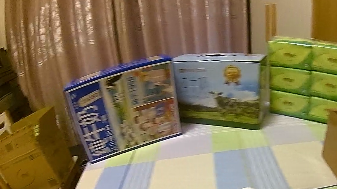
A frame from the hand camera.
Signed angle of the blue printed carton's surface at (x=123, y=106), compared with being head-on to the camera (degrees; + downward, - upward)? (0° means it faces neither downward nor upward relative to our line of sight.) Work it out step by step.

Normal (right, down, forward): (0.24, 0.27, -0.93)
Result: 18

